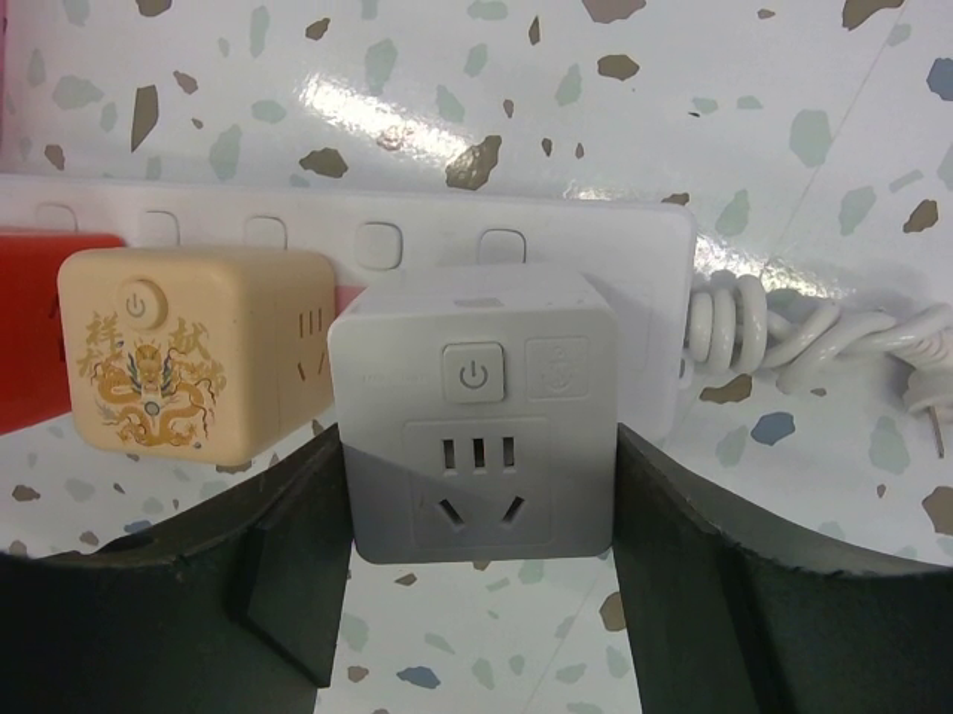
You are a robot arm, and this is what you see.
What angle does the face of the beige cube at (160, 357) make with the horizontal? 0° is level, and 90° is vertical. 0 deg
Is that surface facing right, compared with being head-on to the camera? No
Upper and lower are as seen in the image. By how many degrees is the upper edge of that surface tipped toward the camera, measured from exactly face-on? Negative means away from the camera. 14
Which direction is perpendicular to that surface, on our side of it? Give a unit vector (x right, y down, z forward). x=-0.18, y=0.19, z=-0.96
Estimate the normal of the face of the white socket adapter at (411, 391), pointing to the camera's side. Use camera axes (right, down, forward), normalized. x=-0.03, y=0.26, z=-0.96
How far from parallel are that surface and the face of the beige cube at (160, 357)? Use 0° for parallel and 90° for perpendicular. 10 deg
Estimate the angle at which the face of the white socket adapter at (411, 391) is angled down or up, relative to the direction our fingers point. 34 deg up
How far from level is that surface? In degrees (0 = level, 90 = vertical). 10 deg
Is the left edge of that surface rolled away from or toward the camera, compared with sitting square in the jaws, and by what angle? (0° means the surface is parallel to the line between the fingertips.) 0 deg
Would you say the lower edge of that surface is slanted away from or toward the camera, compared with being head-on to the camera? Away
